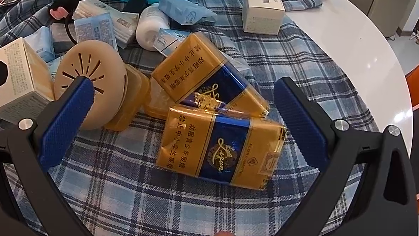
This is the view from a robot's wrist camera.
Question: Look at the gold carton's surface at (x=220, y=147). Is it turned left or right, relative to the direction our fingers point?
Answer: left

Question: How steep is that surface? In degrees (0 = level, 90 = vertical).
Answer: 43°

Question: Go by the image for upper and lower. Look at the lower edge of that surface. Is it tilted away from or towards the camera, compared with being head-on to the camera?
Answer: away

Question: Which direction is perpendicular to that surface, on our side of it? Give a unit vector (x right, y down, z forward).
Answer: (-0.12, 0.22, -0.97)

